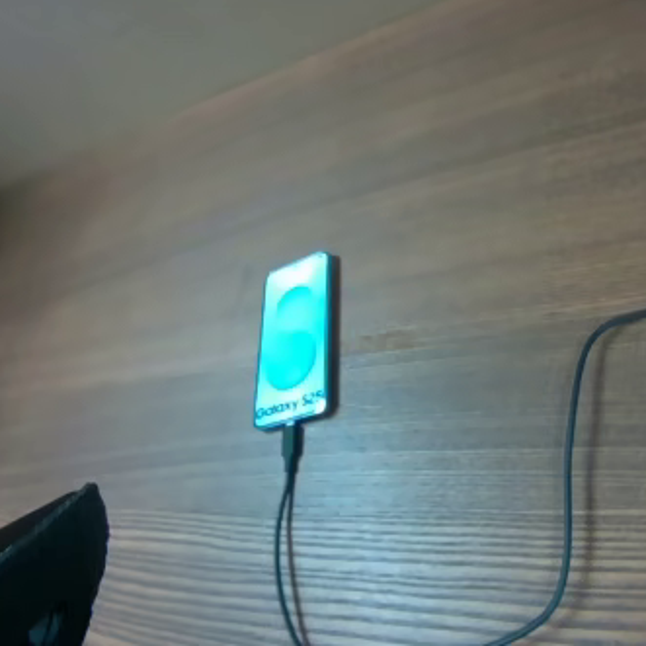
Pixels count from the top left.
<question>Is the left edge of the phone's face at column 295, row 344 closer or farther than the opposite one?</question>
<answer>farther</answer>
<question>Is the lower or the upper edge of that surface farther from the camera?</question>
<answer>upper</answer>
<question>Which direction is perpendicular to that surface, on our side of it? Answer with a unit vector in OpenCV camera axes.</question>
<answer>[-0.59, -0.42, -0.69]</answer>
